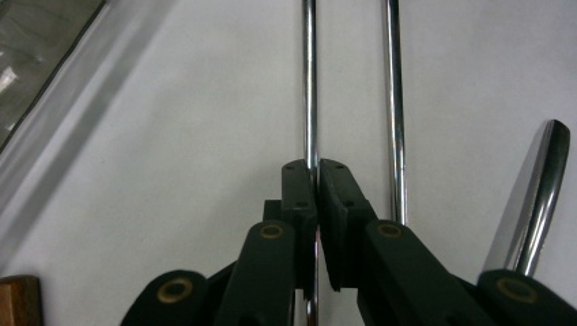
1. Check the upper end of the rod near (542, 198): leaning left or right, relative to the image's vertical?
right
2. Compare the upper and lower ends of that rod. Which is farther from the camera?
the upper end
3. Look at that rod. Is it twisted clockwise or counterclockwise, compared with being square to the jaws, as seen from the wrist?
clockwise
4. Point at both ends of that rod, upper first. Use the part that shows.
(559, 120) and (526, 275)
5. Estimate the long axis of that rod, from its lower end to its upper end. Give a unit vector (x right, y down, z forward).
(0.32, -0.94, 0.14)
